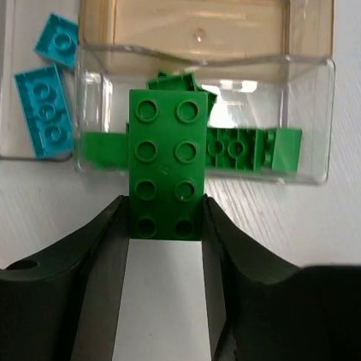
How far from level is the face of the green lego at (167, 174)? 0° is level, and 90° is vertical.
11 degrees.
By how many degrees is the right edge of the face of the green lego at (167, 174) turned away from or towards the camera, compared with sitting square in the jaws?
Towards by 1 degree.
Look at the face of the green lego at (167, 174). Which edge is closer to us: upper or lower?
Upper.
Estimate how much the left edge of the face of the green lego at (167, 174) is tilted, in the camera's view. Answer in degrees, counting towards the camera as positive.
-4
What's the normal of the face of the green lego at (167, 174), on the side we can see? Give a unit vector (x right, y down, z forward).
[-0.03, 0.19, -0.98]
